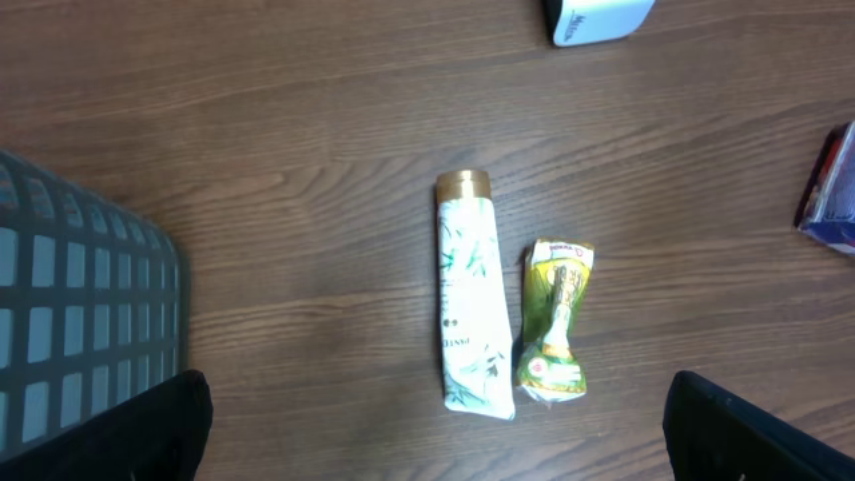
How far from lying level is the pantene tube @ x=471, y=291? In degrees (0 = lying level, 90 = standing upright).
1 deg
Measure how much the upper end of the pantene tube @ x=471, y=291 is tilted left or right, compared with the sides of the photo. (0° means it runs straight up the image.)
5 deg left
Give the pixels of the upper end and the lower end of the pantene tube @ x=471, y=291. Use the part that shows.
x=461, y=170 and x=482, y=420
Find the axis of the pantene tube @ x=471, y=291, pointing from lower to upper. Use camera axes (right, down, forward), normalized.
x=-0.07, y=-0.99, z=0.14
